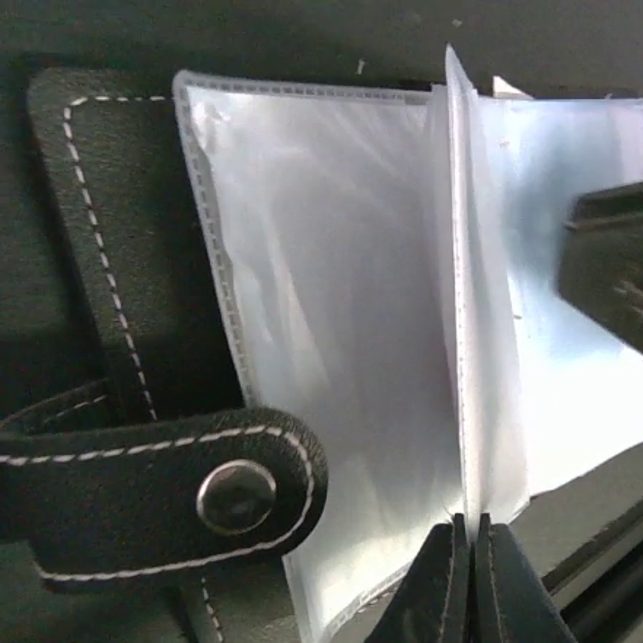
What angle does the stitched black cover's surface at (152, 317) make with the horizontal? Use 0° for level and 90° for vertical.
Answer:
5°
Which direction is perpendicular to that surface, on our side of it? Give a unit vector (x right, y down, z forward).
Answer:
(0.38, 0.02, -0.92)
